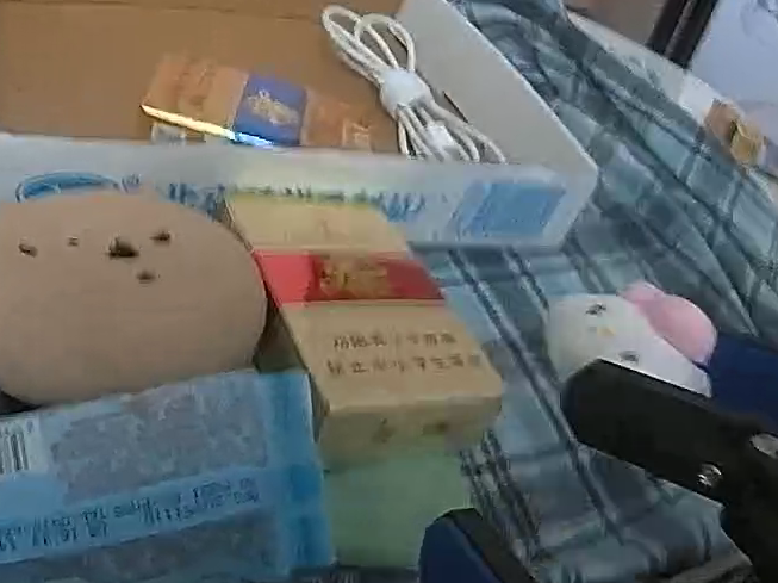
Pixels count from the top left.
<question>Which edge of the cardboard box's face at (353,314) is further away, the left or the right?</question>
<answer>the right edge</answer>
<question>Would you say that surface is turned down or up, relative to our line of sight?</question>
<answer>up</answer>
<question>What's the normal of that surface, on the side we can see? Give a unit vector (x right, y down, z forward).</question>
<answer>[0.35, -0.77, -0.53]</answer>
